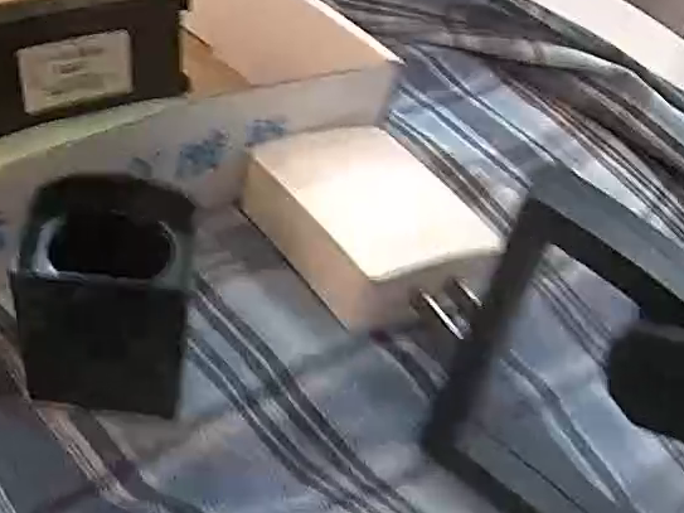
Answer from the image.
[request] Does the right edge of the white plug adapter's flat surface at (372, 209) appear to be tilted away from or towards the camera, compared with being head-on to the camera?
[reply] away from the camera
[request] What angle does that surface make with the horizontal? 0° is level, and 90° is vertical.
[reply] 1 degree
